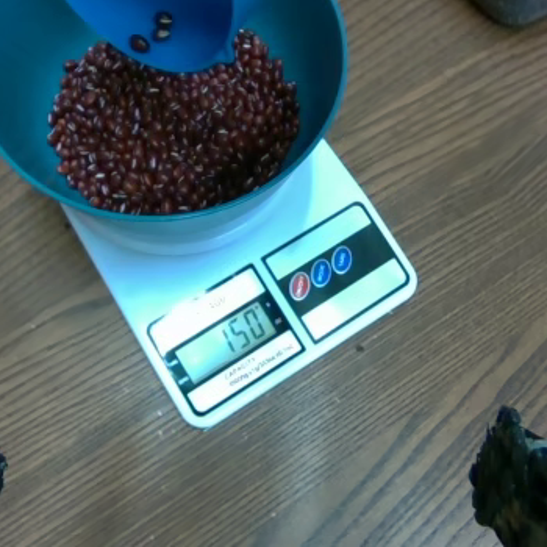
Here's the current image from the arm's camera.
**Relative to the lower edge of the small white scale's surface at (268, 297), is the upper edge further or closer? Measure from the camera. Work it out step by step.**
Normal (right, down, forward): (0.12, -0.19, -0.97)
Result: further

